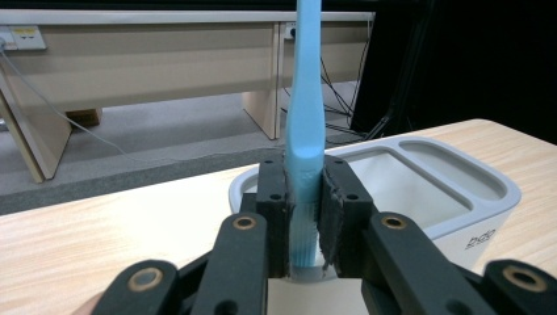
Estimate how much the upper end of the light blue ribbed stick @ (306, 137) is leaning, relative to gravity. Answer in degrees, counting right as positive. -3
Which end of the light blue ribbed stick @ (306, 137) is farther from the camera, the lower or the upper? lower
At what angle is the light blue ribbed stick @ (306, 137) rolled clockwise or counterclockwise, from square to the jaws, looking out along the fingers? 0°
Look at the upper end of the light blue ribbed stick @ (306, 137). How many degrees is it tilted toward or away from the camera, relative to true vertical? 18° away
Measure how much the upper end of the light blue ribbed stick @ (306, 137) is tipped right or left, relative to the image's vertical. 2° right
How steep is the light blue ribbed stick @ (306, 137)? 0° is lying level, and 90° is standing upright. 72°
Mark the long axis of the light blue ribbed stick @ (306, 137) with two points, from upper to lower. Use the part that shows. (310, 0) and (302, 266)
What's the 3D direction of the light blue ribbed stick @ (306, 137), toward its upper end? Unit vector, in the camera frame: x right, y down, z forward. [0.01, -0.97, -0.22]
